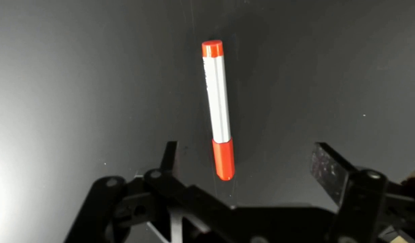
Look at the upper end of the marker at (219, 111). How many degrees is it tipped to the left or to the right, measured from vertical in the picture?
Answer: 6 degrees to the left
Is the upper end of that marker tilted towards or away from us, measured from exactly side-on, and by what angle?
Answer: 30 degrees towards us
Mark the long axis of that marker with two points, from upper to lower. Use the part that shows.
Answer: (211, 40) and (226, 180)
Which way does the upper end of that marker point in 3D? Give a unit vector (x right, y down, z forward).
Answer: [-0.12, -0.86, -0.49]
